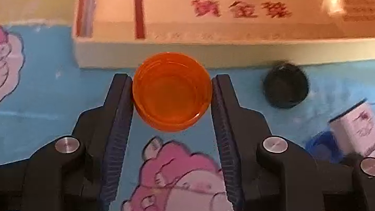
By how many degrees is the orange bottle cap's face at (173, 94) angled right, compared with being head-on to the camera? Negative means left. 7
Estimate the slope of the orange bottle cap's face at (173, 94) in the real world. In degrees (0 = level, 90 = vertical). 21°
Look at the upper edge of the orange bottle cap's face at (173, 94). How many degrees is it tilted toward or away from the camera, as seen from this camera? away by 3°
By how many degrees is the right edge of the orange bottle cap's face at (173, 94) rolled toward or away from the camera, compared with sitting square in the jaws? away by 6°
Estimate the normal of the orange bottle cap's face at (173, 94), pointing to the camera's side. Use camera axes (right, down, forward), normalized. [0.17, -0.02, -0.99]
